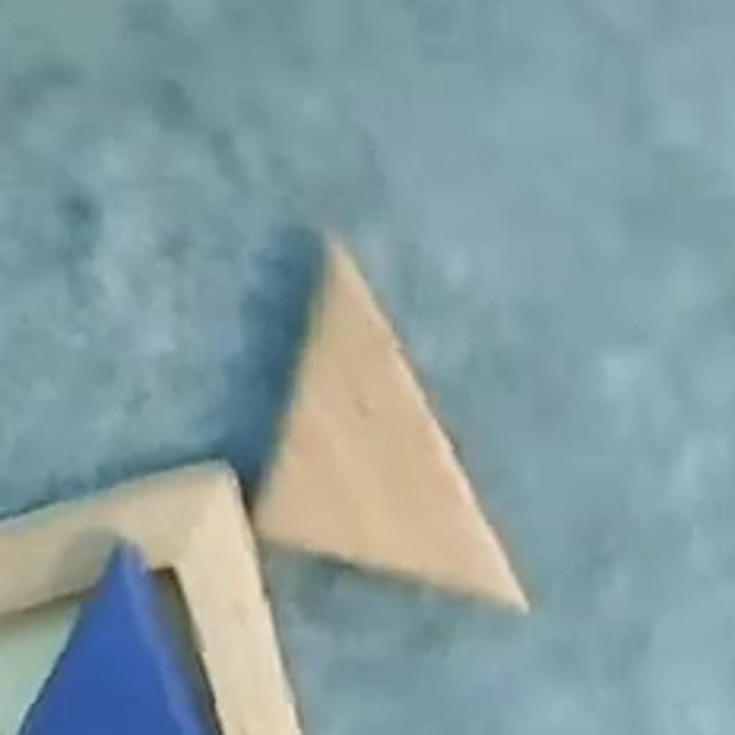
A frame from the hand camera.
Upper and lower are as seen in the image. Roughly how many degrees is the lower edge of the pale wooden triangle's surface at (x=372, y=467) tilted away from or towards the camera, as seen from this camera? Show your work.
Normal (right, down, forward): x=0.15, y=0.11, z=-0.98
Result: Away by 10°.

